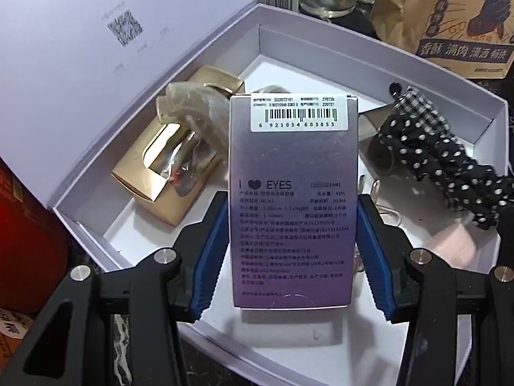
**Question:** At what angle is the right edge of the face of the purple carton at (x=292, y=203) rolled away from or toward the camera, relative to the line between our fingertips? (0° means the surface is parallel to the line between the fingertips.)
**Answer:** Away by 2 degrees.

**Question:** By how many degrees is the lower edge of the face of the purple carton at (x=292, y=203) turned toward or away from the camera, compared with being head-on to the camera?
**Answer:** Away by 8 degrees.

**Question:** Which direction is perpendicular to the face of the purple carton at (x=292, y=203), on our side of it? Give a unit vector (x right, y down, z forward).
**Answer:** [-0.06, 0.10, -0.99]

